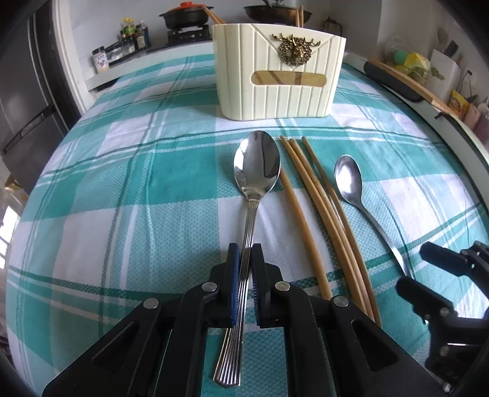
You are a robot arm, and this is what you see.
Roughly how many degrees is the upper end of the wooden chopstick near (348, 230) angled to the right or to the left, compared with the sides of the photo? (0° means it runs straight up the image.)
Left by 22°.

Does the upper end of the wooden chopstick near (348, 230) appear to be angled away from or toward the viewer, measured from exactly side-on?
Away.

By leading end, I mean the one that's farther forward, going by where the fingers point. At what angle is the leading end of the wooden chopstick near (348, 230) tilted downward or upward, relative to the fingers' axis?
Up by 40°.

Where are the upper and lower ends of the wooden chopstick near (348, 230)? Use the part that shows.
(301, 137) and (377, 328)

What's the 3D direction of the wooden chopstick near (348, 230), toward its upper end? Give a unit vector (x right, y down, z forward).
x=-0.15, y=-0.80, z=0.58

